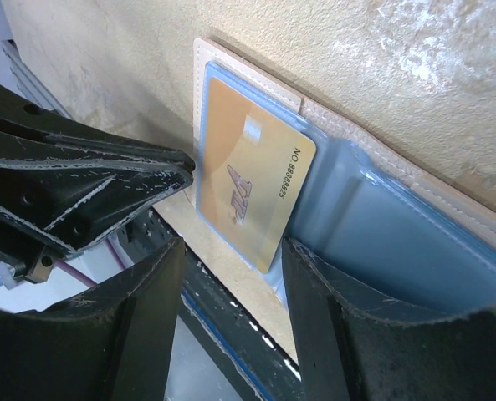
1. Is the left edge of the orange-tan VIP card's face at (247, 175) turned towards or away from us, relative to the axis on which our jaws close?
Away.
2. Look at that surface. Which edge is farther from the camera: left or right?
Left.
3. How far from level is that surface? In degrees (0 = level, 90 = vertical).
1°.
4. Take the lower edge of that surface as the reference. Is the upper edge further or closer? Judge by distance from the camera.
Closer.
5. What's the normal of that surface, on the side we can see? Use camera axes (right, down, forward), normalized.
[-0.73, 0.39, -0.56]
